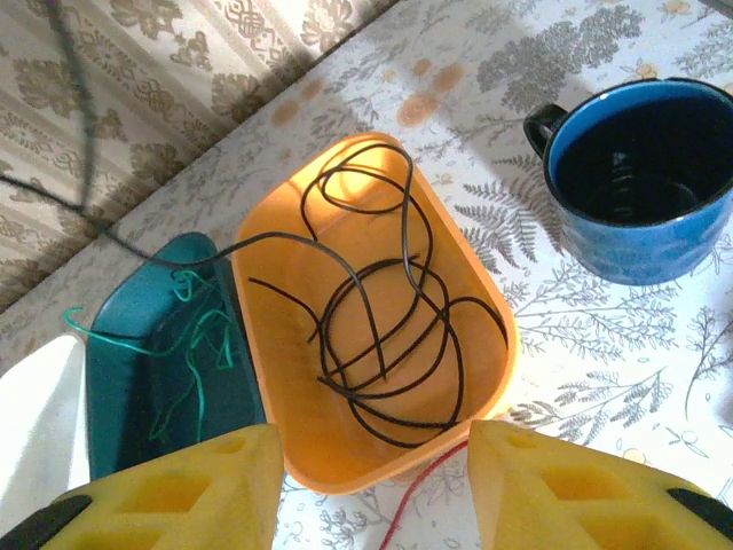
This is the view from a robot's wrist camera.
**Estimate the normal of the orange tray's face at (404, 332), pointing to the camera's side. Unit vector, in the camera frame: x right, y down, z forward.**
(-0.47, -0.39, -0.79)

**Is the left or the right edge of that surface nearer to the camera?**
The right edge

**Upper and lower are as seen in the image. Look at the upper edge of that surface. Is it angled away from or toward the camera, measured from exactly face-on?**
Away from the camera

